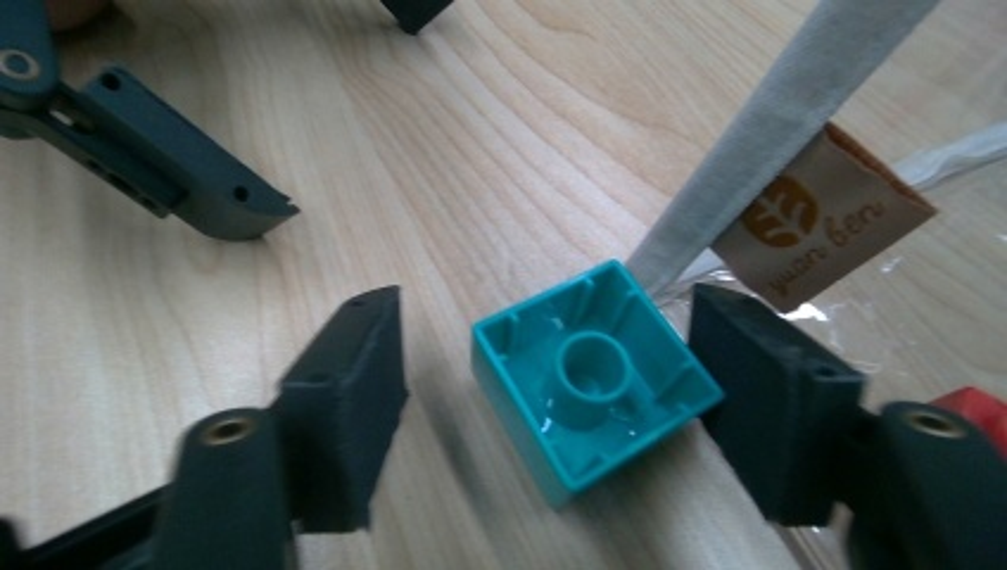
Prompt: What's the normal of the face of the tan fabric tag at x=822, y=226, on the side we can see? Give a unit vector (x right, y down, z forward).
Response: x=-0.74, y=0.52, z=-0.43

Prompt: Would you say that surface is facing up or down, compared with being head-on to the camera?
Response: Down

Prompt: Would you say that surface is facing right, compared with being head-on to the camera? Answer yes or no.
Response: No

